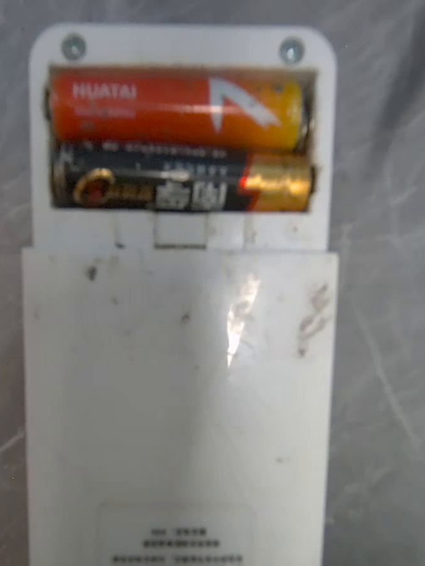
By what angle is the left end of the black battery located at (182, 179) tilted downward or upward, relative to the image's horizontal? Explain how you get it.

Ends: left (51, 175); right (313, 183)
Result: 2° upward

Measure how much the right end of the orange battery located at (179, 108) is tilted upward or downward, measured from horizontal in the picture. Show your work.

Ends: right (309, 118); left (47, 98)
Result: 4° downward

